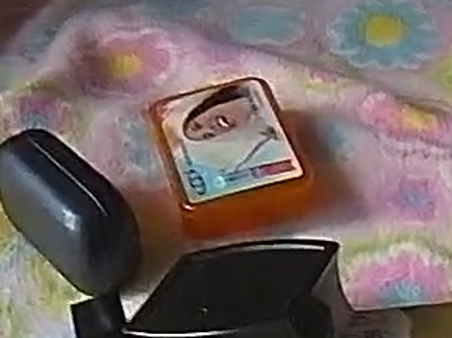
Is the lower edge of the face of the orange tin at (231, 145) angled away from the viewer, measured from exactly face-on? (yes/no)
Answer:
no
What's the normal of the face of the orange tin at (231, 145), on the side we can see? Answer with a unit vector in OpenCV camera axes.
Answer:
x=-0.14, y=-0.74, z=-0.66
